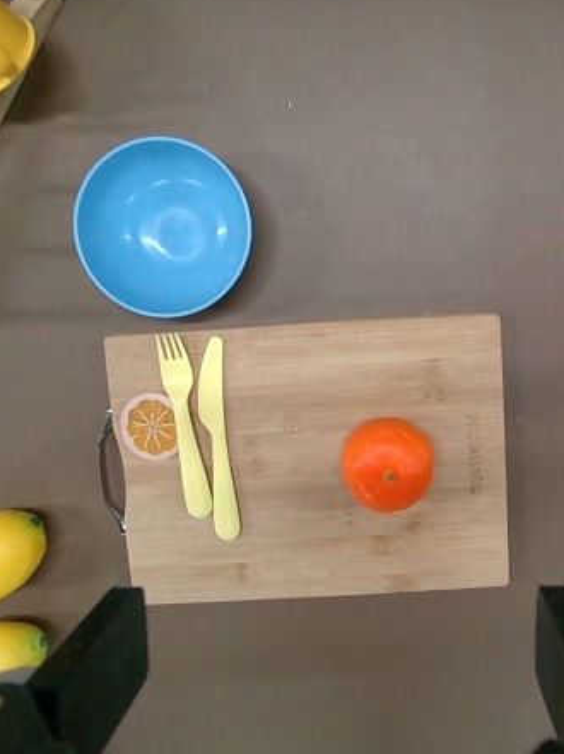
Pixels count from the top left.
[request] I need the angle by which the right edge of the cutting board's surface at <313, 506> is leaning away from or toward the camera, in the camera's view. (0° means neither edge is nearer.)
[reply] Toward the camera by 6 deg
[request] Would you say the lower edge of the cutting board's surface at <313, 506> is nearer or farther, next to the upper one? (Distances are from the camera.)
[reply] Farther
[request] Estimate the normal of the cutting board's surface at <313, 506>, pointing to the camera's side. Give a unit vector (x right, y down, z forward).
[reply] x=-0.15, y=0.16, z=-0.98
